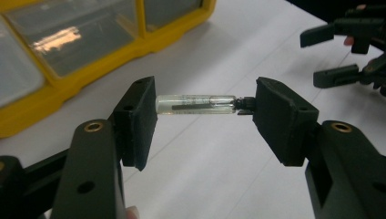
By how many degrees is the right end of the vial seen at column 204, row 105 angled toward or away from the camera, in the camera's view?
3 degrees away from the camera
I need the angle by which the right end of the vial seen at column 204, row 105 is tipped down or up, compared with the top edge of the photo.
1 degree up
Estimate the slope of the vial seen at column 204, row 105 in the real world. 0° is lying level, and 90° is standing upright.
8 degrees
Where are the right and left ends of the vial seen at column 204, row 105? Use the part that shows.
column 254, row 104 and column 156, row 105
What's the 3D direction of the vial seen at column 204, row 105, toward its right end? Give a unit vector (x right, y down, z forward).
x=1.00, y=-0.01, z=0.00
